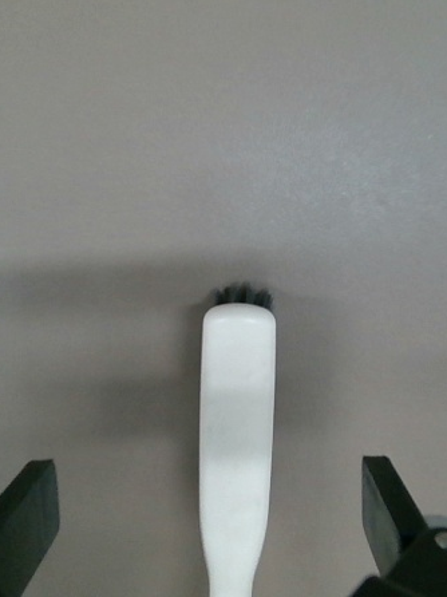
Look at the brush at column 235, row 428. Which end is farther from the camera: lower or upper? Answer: Lower
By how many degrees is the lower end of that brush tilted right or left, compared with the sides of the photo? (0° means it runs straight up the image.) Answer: Left by 2°
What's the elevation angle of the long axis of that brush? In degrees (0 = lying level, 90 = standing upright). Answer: 1°
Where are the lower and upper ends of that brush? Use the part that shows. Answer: column 229, row 596 and column 240, row 284
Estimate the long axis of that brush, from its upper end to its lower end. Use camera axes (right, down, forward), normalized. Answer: (-0.03, 0.99, 0.14)
